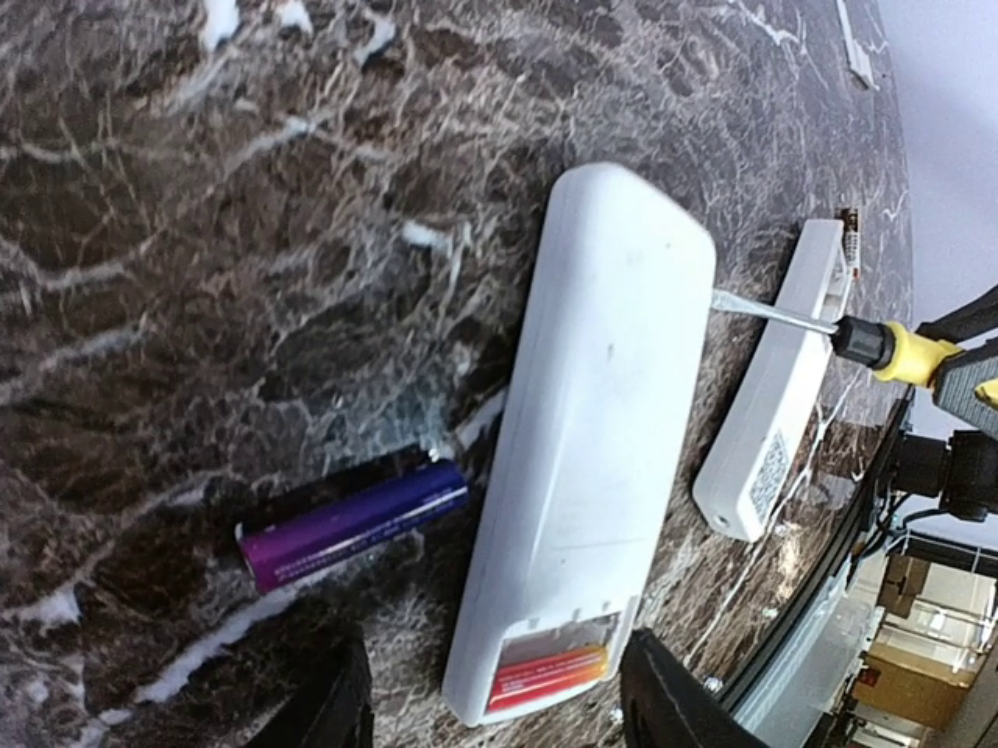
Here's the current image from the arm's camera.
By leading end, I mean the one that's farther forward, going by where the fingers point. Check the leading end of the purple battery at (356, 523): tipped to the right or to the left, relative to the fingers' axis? right
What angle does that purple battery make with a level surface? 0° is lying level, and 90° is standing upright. 2 degrees
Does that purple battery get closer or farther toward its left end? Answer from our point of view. closer
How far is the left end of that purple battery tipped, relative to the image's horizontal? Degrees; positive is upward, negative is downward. -23
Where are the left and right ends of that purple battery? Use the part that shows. (249, 568) and (463, 477)
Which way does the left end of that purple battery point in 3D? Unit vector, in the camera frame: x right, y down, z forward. (-0.75, 0.25, -0.61)
